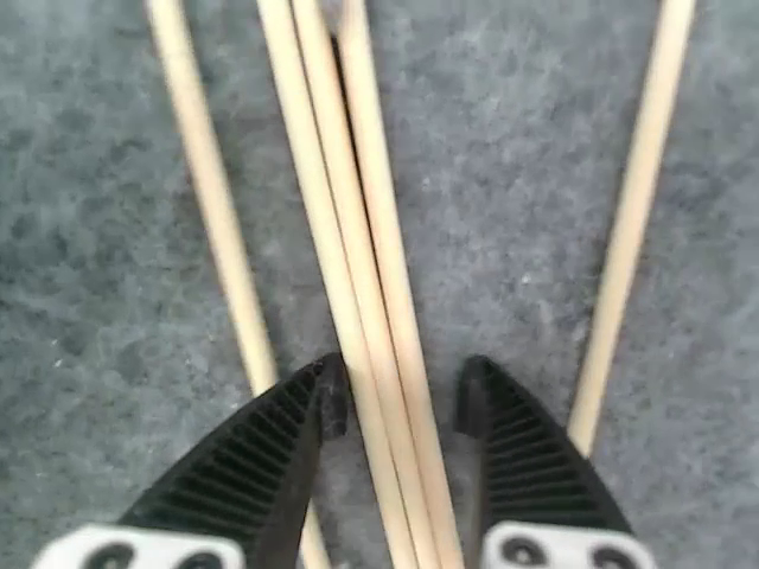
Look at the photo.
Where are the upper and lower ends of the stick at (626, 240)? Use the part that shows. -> (680, 0) and (577, 453)
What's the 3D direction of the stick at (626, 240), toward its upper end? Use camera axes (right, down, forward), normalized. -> (0.12, -0.96, -0.24)
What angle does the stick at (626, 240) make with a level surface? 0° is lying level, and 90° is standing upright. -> 0 deg.
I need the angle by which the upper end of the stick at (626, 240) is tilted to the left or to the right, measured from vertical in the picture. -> 13 deg to the right.
